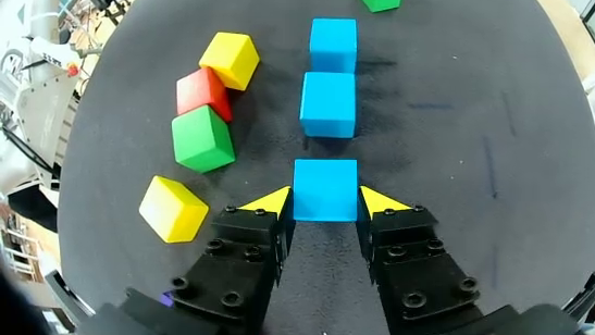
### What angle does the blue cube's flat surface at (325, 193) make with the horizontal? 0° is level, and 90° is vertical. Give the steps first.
Normal (right, down, forward): x=-0.11, y=-0.22, z=-0.97
Up: x=-0.17, y=-0.18, z=-0.97
Result: 4 degrees

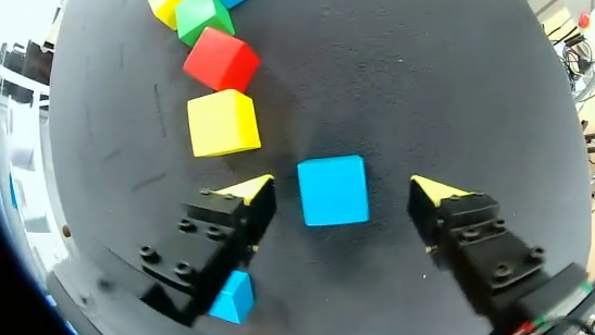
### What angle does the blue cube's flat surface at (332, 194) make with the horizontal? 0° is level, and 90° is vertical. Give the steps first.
Normal (right, down, forward): x=-0.18, y=0.10, z=-0.98
Up: x=-0.19, y=0.11, z=-0.98
Result: 1 degree

